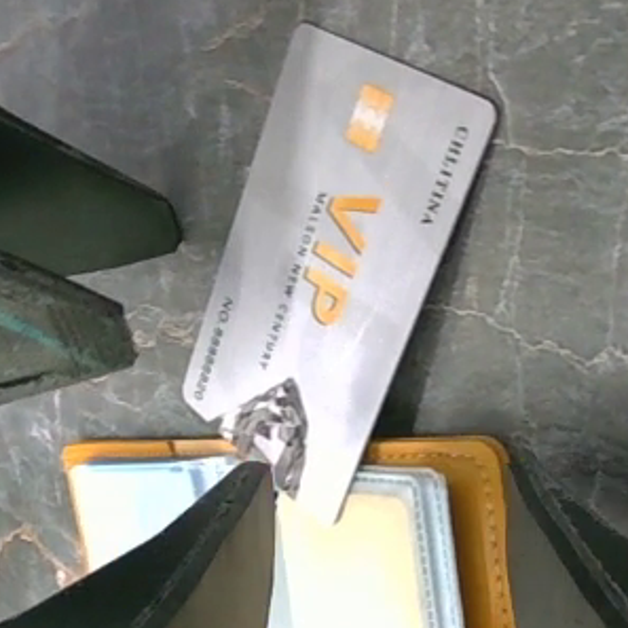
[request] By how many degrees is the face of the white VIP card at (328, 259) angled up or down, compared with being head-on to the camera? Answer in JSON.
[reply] {"direction": "up", "degrees": 4}
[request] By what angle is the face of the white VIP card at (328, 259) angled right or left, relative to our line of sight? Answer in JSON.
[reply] {"direction": "left", "degrees": 45}
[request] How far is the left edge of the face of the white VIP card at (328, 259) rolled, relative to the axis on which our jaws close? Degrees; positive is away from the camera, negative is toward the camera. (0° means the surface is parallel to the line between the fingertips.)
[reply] 40
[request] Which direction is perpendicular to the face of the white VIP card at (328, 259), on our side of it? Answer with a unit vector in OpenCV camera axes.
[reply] (-0.72, -0.01, -0.70)
